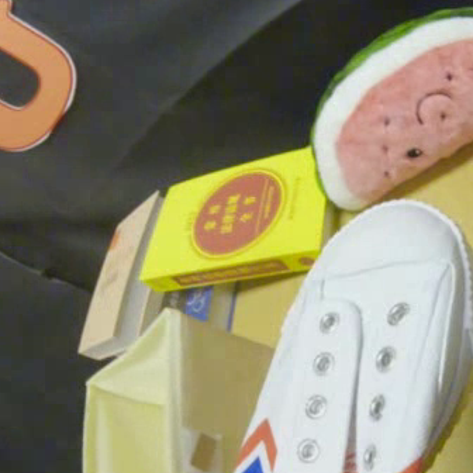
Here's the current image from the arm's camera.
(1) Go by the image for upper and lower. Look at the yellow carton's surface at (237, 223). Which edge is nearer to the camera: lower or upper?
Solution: lower
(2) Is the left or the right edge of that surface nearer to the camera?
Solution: right
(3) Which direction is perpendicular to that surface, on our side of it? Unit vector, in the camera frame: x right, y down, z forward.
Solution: x=-0.55, y=-0.48, z=-0.68
